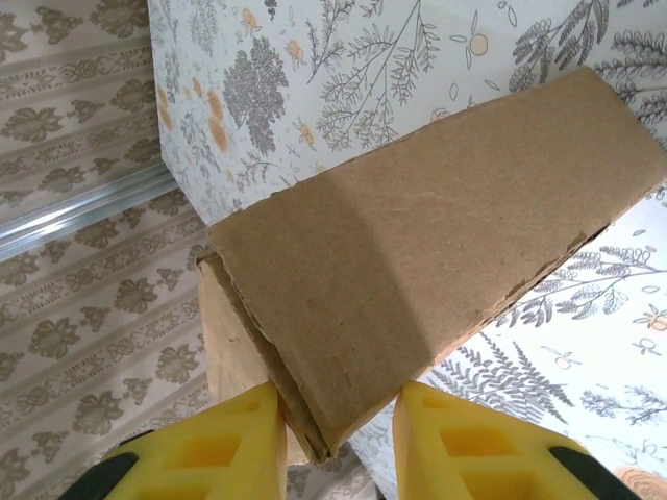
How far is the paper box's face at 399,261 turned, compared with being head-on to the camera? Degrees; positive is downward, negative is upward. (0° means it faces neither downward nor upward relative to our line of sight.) -20
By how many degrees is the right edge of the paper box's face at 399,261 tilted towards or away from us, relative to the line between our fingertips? 16 degrees away from us.
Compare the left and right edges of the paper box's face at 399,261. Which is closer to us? The left edge.
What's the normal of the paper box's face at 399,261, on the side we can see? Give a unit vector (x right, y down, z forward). x=0.27, y=-0.34, z=-0.90
